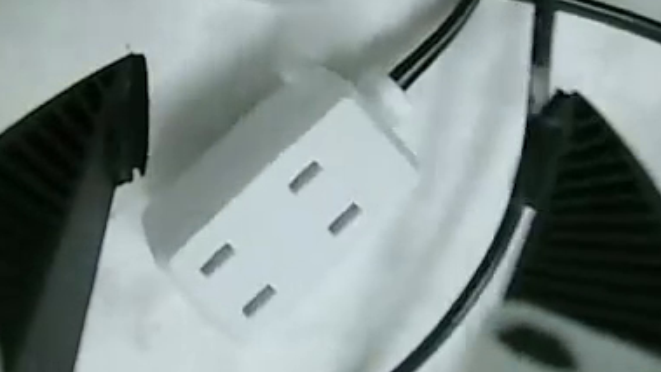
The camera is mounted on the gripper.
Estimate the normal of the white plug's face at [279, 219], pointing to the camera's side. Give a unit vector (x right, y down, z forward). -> [0.36, 0.38, -0.85]
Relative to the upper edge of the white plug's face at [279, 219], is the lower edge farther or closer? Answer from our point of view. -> Farther.
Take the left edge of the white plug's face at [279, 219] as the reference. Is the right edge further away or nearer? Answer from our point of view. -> Further away.
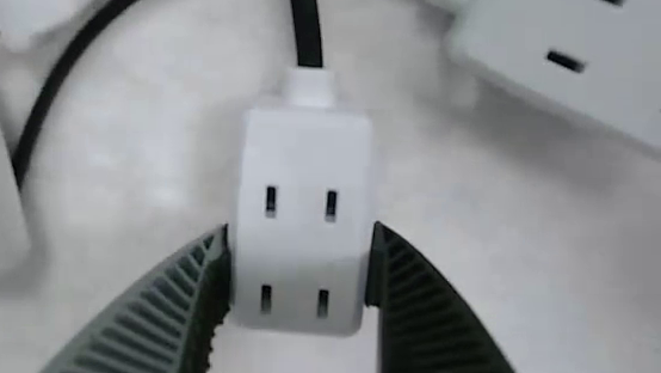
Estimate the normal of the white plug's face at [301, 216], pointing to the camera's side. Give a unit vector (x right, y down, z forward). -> [-0.02, 0.28, -0.96]
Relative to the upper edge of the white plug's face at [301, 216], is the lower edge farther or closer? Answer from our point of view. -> Farther.
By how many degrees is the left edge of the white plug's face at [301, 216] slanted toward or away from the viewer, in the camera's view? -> 4° away.
